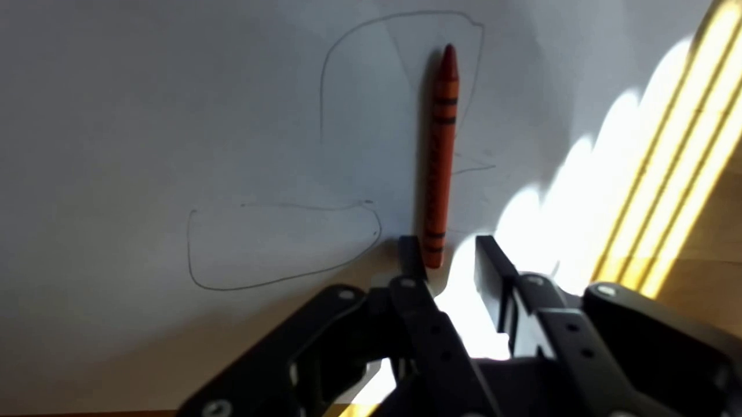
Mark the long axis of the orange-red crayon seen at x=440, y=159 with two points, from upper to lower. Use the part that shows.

x=450, y=44 and x=431, y=267

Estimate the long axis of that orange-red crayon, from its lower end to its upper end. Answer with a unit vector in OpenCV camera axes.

[0.01, -0.90, -0.44]

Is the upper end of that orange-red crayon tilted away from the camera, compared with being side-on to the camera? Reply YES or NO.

NO

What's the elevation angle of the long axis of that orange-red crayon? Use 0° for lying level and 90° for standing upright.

1°

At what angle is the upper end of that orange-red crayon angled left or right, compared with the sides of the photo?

5° right

